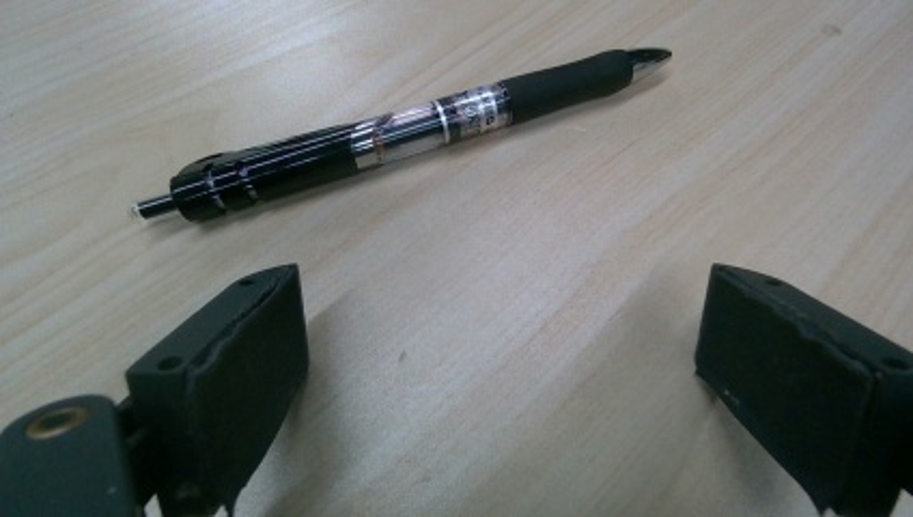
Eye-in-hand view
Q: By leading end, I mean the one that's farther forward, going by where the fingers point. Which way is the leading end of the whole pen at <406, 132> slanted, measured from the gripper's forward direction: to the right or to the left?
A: right
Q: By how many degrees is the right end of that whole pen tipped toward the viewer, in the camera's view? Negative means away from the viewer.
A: -12
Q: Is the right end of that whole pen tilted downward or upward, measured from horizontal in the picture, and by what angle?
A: 16 degrees up
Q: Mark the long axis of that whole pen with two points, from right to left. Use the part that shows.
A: <671, 56> and <135, 213>
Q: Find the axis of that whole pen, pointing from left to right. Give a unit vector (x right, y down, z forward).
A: (0.93, -0.32, 0.17)
